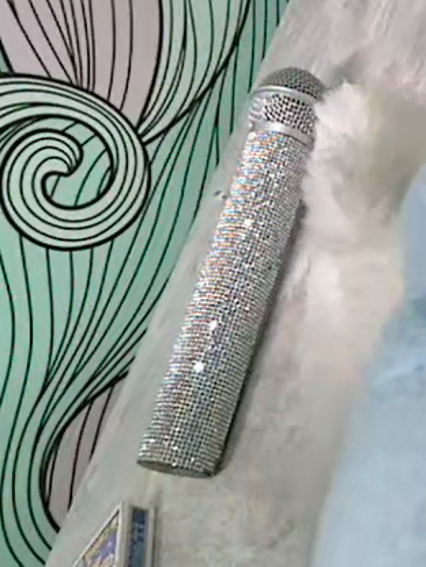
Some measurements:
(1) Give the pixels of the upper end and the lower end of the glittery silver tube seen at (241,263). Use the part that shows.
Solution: (301,70) and (176,472)
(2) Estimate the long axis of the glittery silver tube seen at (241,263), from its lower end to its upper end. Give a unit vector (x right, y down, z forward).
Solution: [0.27, -0.93, 0.24]
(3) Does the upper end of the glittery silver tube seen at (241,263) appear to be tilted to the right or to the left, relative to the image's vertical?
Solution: right
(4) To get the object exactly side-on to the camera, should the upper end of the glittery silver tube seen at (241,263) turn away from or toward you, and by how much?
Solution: turn it 16 degrees toward me
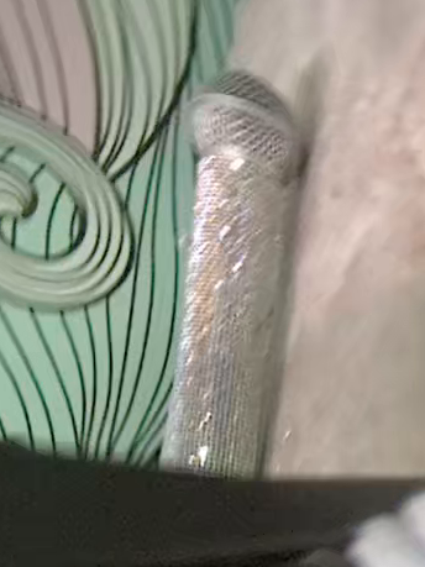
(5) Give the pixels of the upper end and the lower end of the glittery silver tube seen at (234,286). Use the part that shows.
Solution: (254,76) and (216,476)
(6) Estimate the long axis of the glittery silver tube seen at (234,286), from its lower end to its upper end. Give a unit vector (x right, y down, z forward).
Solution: [0.19, -0.94, 0.29]
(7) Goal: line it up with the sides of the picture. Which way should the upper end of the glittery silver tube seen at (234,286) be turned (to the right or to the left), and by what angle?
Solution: turn it 5 degrees left
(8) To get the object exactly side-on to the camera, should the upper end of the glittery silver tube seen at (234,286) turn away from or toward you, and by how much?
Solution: turn it 18 degrees toward me
